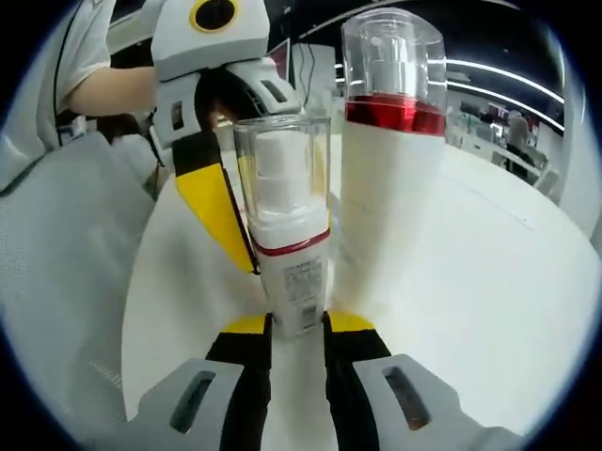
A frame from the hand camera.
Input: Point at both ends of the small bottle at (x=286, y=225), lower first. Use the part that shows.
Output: (x=307, y=334) and (x=268, y=115)
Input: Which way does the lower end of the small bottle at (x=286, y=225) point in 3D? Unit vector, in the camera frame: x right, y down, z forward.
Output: x=0.13, y=0.89, z=0.43
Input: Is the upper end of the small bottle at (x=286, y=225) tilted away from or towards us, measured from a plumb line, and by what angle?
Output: 9 degrees away from us
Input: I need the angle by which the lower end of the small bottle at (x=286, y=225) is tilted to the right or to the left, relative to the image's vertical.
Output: 10 degrees to the right
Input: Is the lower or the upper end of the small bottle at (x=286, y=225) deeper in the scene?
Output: The lower end
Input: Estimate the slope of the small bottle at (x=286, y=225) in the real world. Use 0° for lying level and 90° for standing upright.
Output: 80 degrees
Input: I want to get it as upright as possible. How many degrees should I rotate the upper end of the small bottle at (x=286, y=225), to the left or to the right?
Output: Turn it 4 degrees to the right
